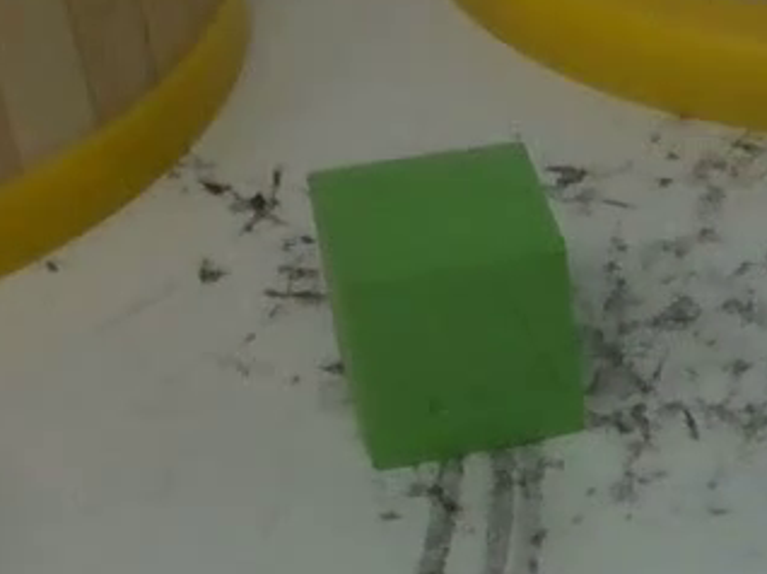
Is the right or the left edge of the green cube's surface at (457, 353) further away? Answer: right
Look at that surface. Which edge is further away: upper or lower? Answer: lower
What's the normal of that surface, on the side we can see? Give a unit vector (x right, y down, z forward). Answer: x=0.14, y=0.51, z=-0.85
